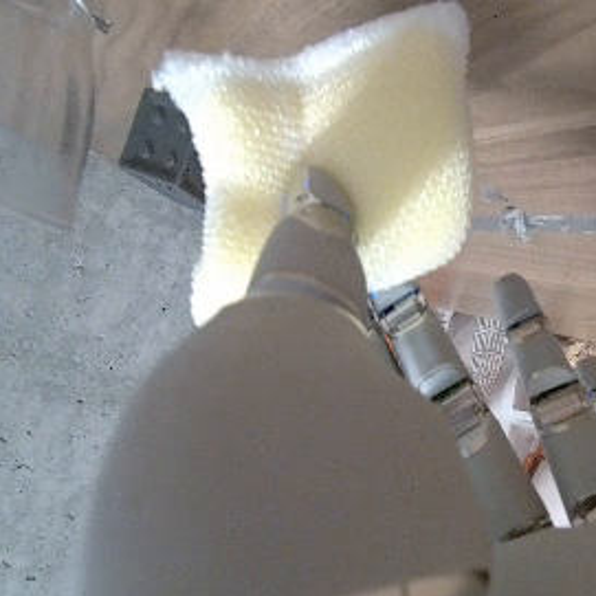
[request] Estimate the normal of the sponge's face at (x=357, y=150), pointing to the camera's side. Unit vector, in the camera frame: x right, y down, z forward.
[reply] (-0.18, 0.34, -0.92)
